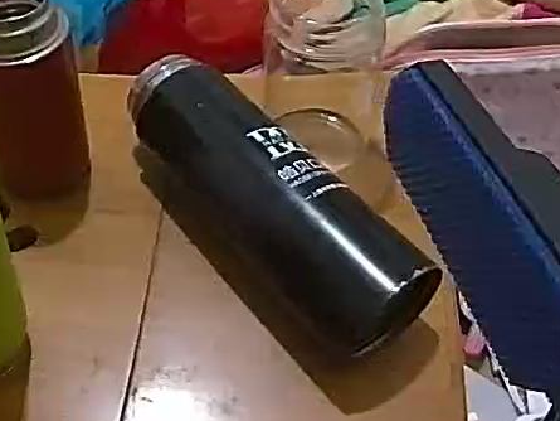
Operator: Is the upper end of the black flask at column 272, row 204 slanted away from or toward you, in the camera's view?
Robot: Away.
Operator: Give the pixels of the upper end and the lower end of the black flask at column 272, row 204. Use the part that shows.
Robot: column 144, row 70 and column 401, row 332
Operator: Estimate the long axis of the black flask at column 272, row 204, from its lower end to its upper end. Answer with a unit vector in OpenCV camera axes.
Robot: x=-0.61, y=-0.64, z=0.47
